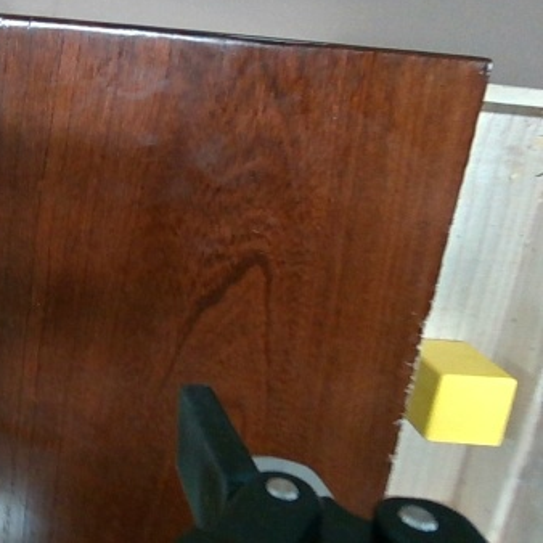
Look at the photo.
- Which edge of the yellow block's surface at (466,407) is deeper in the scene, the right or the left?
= the right edge
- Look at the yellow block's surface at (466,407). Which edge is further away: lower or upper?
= the lower edge
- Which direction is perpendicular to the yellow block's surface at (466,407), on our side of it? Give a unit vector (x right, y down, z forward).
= x=0.33, y=0.31, z=-0.89
